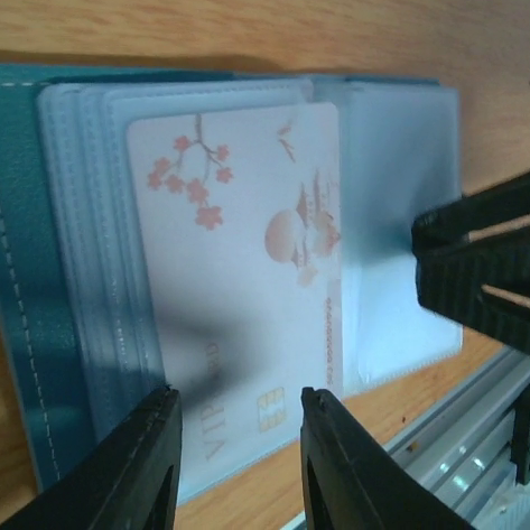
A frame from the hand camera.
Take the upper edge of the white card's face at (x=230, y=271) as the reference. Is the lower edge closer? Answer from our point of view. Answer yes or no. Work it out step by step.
Normal (right, down, forward): (0.62, 0.20, -0.76)
Result: No.
